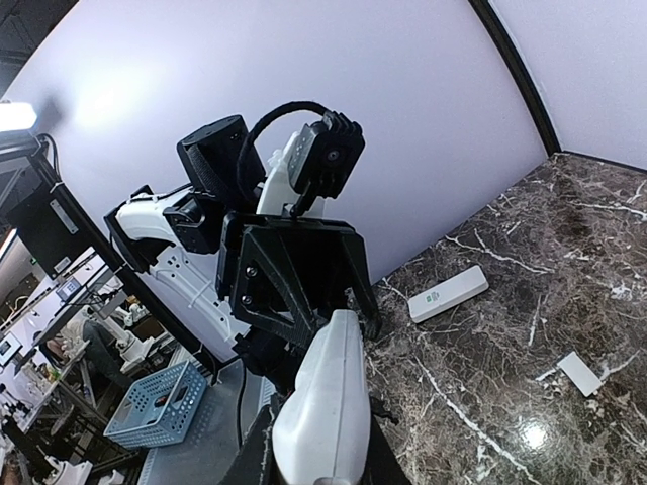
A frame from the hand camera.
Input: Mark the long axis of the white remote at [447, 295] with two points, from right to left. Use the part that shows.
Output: [485, 277] and [409, 311]
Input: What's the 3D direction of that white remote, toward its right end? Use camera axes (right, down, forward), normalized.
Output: [0.82, -0.43, -0.37]
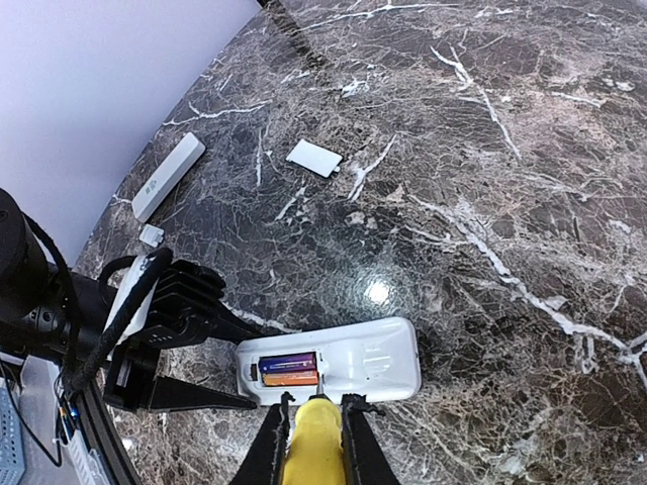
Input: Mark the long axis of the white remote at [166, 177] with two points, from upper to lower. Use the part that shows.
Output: [198, 139] and [134, 216]
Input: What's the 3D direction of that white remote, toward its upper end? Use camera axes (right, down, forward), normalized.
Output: [0.68, -0.73, -0.02]
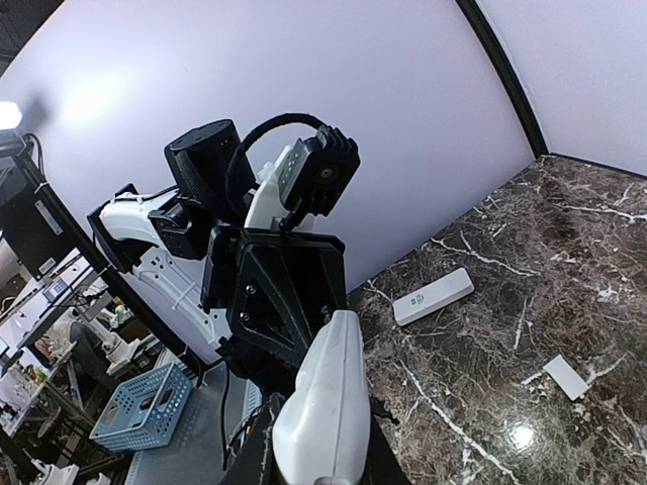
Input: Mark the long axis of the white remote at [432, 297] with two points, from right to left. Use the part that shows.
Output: [469, 278] and [394, 316]
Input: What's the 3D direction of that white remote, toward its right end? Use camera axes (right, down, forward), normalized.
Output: [0.83, -0.48, -0.28]
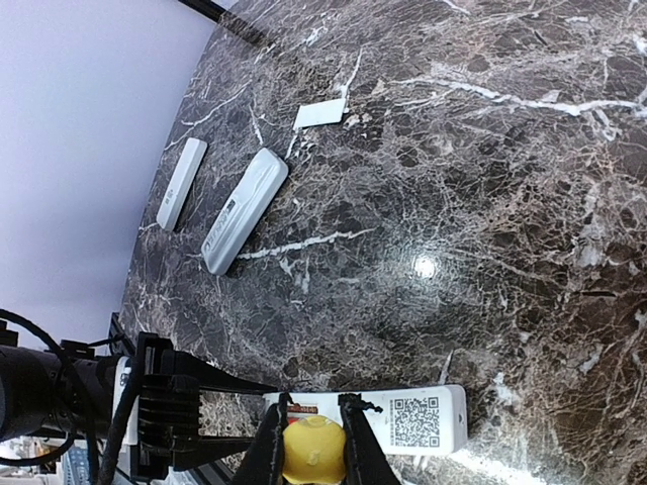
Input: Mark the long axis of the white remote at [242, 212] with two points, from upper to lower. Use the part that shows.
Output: [279, 156] and [207, 270]
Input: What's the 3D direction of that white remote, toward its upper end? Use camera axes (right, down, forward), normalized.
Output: [0.57, -0.78, -0.25]
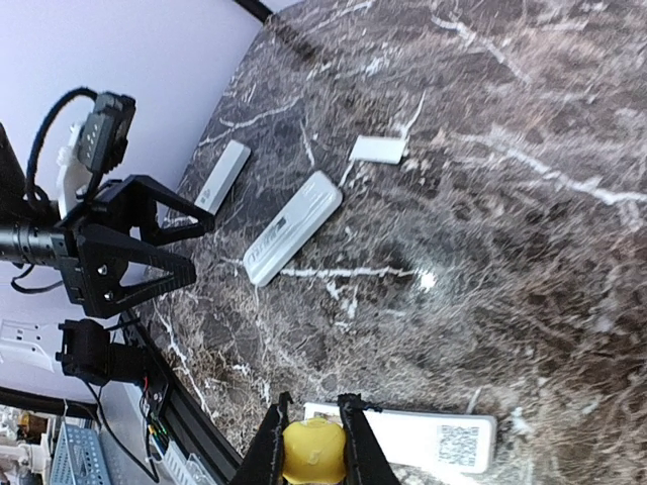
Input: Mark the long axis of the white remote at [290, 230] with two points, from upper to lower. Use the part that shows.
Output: [333, 182] and [246, 278]
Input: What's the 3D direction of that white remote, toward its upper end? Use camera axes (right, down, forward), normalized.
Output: [0.67, -0.70, -0.23]
